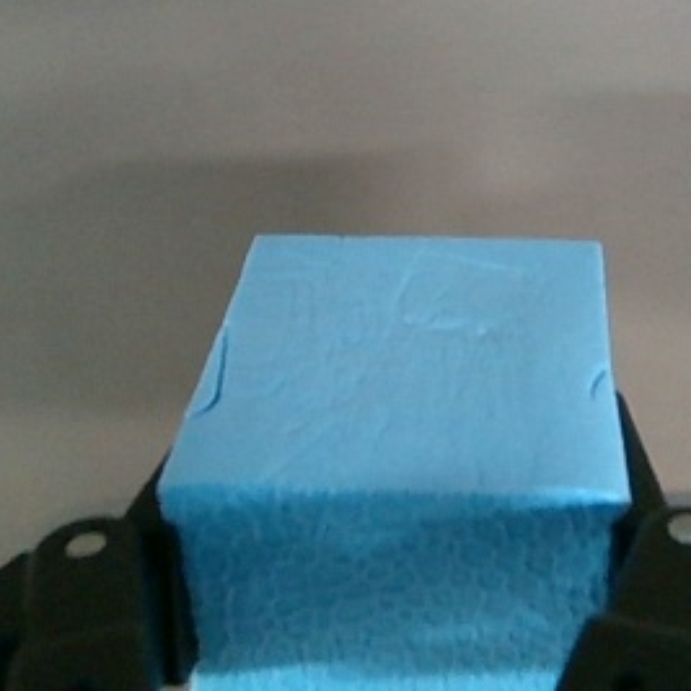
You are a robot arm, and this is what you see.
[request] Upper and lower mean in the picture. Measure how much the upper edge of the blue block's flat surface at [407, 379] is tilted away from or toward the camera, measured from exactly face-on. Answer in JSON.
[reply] {"direction": "away", "degrees": 52}
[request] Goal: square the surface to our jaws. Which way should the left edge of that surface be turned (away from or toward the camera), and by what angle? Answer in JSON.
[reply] {"turn": "away", "degrees": 1}
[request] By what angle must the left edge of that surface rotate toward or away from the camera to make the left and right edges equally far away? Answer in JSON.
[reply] {"turn": "toward", "degrees": 2}
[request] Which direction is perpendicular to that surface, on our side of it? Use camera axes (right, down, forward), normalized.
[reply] [-0.05, -0.81, -0.59]
